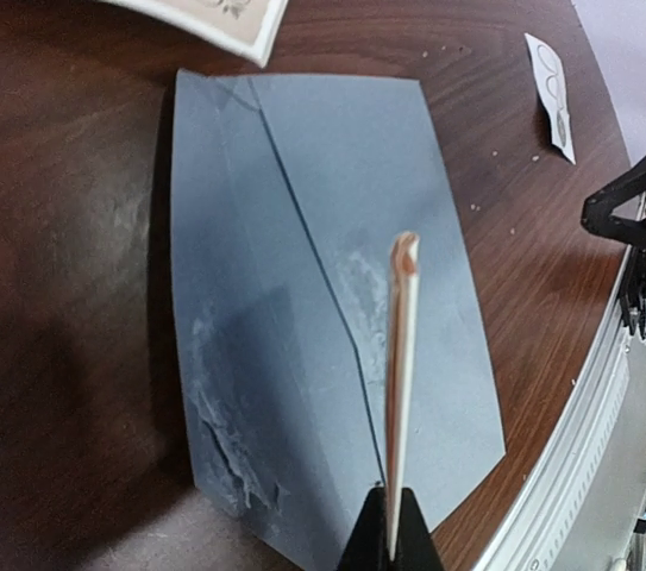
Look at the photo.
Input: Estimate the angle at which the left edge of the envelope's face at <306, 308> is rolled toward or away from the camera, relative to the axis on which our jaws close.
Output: Toward by 43 deg
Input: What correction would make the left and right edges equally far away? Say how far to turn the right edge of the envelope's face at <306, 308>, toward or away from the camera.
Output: Turn it toward the camera by 31 deg
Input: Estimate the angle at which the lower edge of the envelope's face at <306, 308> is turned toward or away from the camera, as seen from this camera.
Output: Toward by 1 deg
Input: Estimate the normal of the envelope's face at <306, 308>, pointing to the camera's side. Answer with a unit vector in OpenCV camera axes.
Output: [0.55, -0.06, -0.83]
